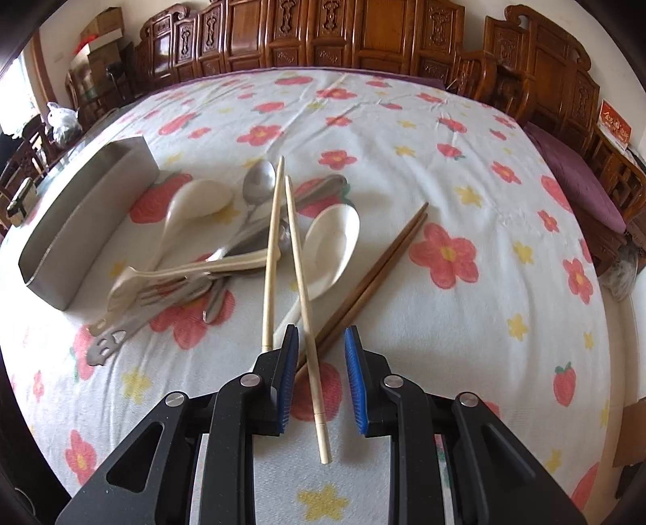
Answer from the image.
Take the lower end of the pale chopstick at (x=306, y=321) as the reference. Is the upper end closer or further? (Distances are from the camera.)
further
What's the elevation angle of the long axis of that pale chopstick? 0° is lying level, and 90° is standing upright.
4 degrees
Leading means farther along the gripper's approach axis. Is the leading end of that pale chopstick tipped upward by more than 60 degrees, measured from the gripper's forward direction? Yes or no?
no
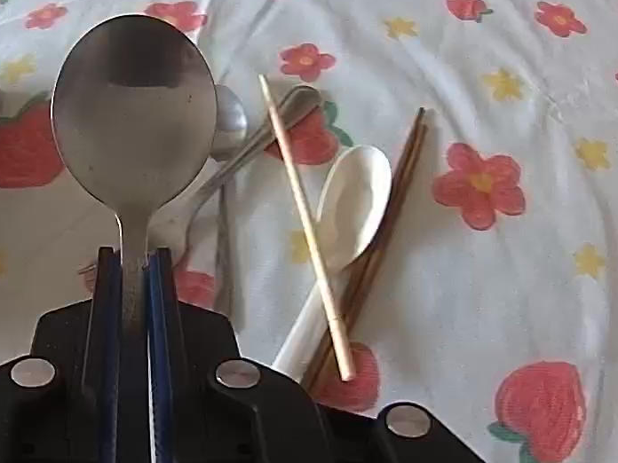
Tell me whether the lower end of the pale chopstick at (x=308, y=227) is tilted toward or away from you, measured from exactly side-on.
toward me
